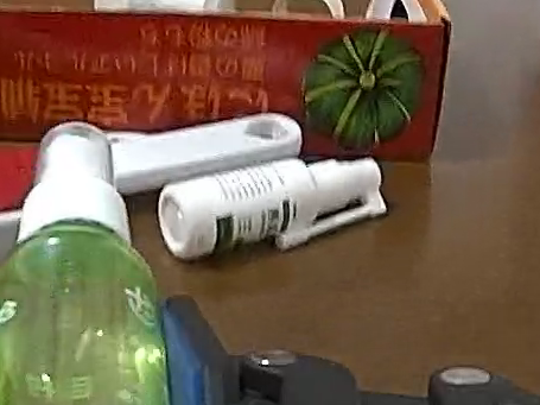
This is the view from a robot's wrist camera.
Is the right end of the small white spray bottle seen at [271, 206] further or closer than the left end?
Further.

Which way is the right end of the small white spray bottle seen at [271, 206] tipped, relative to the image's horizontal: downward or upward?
Up.

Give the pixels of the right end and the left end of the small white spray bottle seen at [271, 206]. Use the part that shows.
[382, 185] and [159, 226]

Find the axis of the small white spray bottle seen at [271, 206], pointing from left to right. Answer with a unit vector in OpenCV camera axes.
[0.83, -0.14, 0.54]

